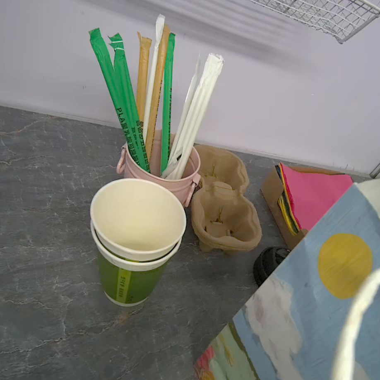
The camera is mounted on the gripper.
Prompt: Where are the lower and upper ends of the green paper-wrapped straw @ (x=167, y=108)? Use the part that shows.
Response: (x=164, y=173) and (x=170, y=32)

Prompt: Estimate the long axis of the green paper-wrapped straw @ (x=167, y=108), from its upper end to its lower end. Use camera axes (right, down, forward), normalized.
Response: [-0.08, 0.98, 0.18]

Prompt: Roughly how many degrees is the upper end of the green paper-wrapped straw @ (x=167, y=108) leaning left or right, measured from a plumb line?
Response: Left by 12°.

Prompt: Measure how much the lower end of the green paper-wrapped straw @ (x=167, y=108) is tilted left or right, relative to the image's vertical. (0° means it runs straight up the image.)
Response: Left by 2°.

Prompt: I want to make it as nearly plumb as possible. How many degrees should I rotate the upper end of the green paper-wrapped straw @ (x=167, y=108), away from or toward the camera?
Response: Turn it toward the camera by 31°.

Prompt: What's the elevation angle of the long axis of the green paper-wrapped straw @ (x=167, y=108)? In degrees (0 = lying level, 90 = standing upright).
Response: 57°.

